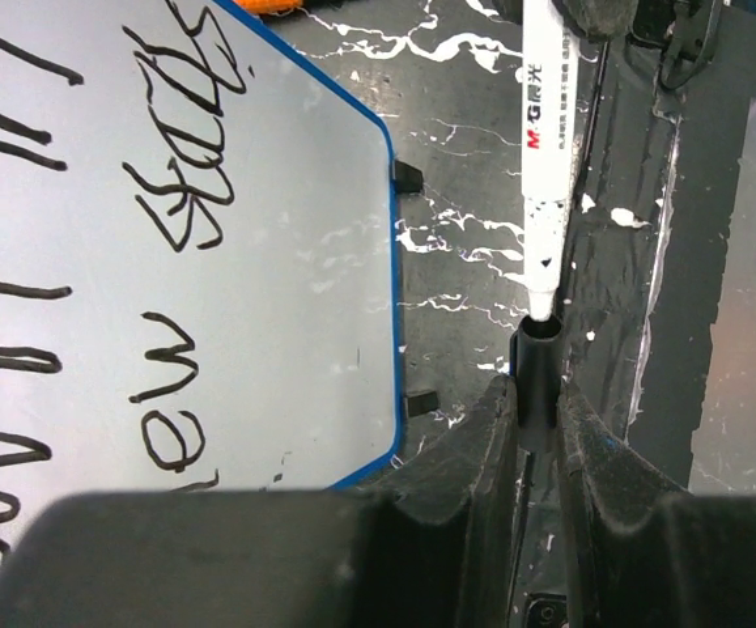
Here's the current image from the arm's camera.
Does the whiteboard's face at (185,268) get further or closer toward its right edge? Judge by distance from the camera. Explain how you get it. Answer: Normal (right, down, forward): [0.91, -0.02, -0.41]
Result: Further.
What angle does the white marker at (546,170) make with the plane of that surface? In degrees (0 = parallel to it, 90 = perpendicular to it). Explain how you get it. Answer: Ends: upper (553,0); lower (541,321)
Axis, lower to upper (right, down, forward): [-0.11, -0.86, -0.50]
Other normal: [0.91, -0.02, -0.41]
Result: 7°.
